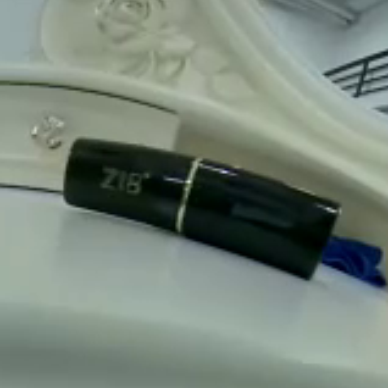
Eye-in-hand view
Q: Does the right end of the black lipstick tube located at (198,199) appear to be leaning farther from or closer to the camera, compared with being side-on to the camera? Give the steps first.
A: Ends: right (325,245); left (66,169)
Axis, left to right (right, down, forward): x=0.93, y=0.27, z=-0.25
Result: Closer
